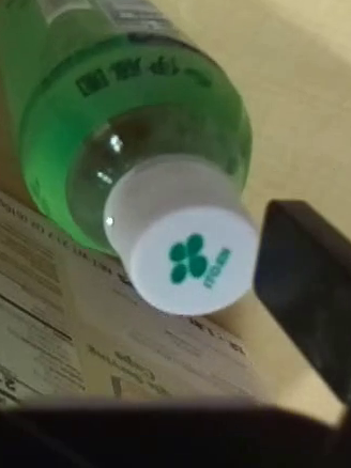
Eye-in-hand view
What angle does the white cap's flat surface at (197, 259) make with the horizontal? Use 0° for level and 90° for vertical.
0 deg
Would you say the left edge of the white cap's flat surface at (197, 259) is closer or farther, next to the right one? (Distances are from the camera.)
Closer
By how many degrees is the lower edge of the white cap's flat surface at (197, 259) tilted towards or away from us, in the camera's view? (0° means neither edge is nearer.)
32 deg away
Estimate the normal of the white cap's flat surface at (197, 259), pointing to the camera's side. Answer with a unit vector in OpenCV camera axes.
(0.23, 0.49, -0.84)
